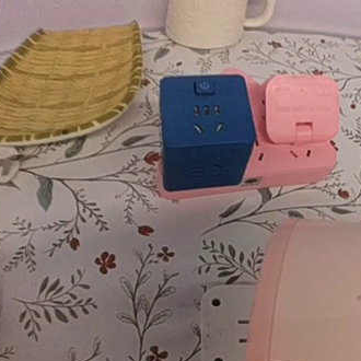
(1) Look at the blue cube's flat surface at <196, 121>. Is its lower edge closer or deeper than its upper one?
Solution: closer
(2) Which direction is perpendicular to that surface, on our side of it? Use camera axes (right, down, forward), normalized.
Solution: [0.01, -0.47, -0.88]
